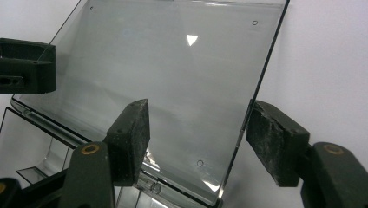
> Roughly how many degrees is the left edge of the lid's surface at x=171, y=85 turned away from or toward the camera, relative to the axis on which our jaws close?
away by 25°
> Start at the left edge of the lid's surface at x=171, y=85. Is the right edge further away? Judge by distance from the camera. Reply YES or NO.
NO
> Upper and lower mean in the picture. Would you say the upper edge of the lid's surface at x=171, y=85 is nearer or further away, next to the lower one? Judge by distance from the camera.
further away
